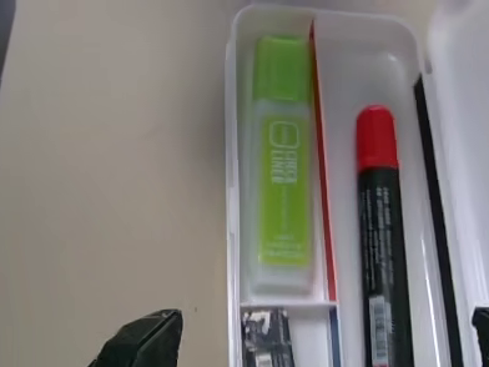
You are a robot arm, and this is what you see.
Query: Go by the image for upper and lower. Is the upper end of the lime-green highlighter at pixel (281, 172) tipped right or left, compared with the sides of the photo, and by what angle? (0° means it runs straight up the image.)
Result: 0°
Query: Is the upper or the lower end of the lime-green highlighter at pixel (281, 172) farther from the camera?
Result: upper
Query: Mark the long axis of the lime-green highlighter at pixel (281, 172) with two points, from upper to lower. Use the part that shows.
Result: (280, 36) and (281, 292)
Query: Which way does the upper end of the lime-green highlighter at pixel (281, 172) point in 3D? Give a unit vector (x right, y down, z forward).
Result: (0.02, -0.89, 0.46)
